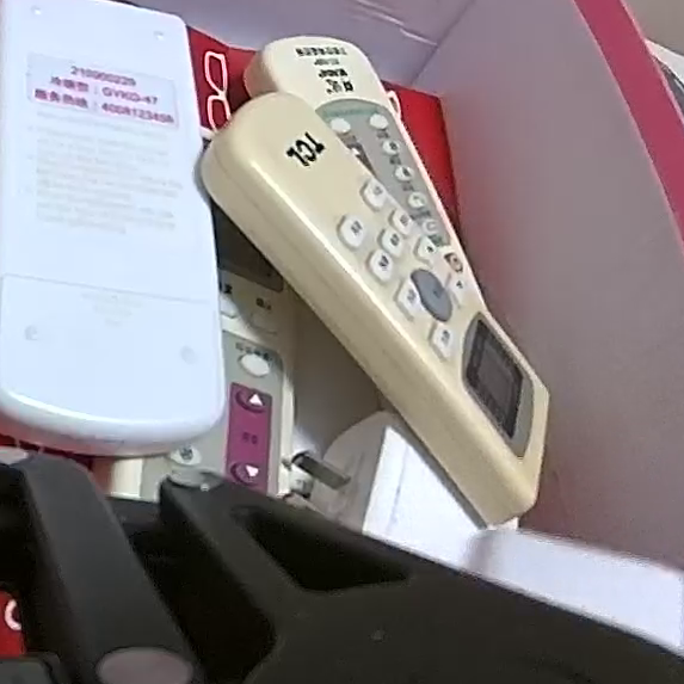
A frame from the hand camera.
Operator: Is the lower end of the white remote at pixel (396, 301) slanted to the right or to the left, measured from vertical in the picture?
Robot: right
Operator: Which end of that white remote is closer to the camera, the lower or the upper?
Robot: upper
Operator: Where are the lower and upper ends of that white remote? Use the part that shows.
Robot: (541, 496) and (234, 115)
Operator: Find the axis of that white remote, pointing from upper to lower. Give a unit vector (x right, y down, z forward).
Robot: [0.64, 0.75, 0.16]
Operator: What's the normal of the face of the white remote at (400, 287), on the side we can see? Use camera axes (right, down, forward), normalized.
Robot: [0.69, -0.49, -0.54]
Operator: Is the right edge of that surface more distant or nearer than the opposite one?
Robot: more distant
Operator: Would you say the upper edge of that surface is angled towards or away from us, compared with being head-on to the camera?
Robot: away
